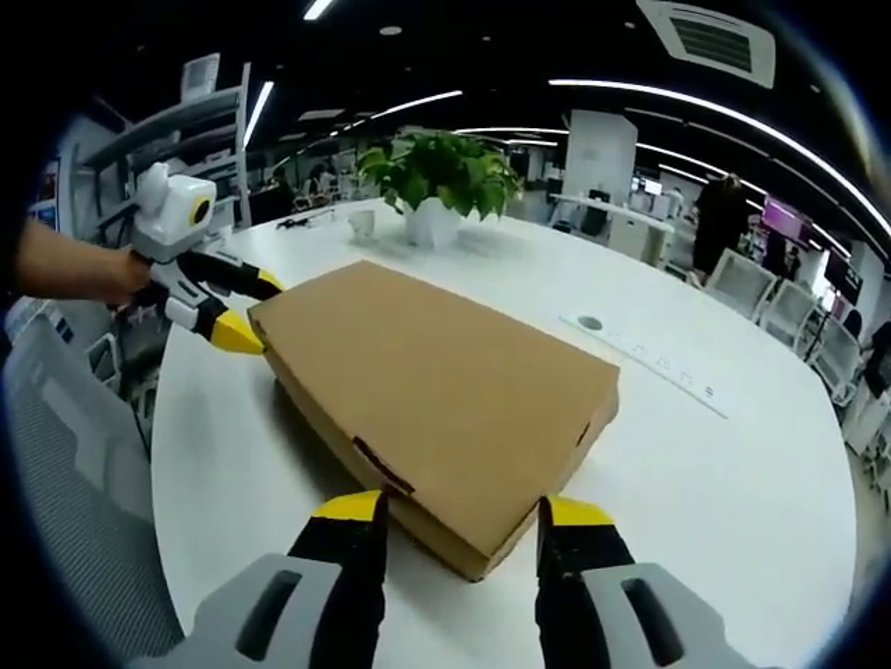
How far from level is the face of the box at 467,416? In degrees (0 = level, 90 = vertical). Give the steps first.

Normal (right, down, forward): x=-0.04, y=-0.85, z=-0.53
Up: x=0.02, y=-0.84, z=-0.54
Result: 3°.

